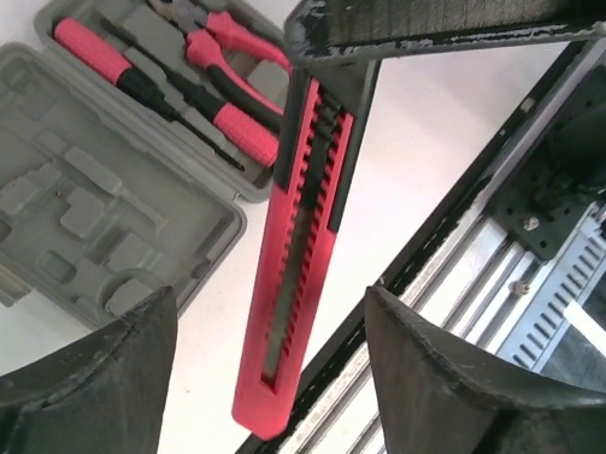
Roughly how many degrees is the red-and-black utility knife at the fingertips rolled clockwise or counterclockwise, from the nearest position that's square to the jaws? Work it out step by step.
Ends: upper (x=339, y=56); lower (x=258, y=437)
Axis, lower to upper (right, down, forward): x=0.19, y=-0.92, z=-0.34
Fingers: x=-0.04, y=-0.75, z=0.67
Result: CW by 12 degrees

